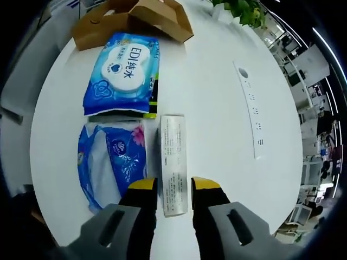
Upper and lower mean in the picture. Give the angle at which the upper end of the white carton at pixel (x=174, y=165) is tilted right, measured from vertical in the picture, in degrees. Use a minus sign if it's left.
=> -1
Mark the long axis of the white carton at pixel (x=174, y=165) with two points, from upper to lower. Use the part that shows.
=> (x=173, y=114) and (x=175, y=215)
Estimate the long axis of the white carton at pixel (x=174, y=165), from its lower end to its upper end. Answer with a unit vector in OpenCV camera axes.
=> [-0.02, -0.98, 0.20]
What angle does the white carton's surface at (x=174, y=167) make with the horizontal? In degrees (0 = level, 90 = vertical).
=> 3°.
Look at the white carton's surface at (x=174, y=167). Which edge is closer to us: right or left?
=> Left.
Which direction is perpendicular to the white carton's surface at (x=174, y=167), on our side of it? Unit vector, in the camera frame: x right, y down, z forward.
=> [0.26, -0.20, -0.94]
